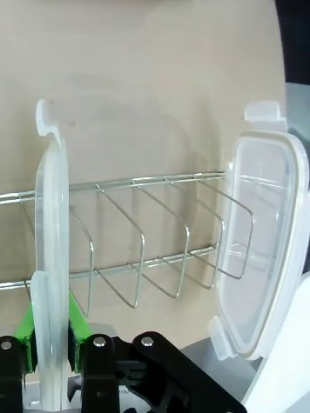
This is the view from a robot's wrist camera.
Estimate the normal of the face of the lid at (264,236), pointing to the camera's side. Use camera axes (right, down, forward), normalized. x=-0.98, y=0.00, z=-0.17
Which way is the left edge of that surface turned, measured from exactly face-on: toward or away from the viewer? away
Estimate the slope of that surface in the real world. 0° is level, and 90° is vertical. 71 deg
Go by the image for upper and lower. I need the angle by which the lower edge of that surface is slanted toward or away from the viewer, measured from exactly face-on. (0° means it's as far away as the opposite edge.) away by 2 deg
